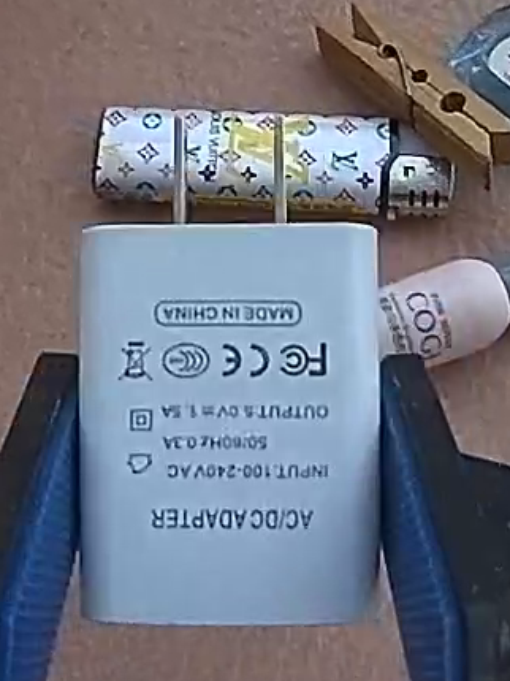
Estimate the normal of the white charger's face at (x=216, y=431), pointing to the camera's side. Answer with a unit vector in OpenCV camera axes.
[0.04, -0.10, -0.99]
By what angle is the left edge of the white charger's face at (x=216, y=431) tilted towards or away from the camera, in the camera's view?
0°
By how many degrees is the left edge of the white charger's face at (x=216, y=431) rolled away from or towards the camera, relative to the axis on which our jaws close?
1° towards the camera
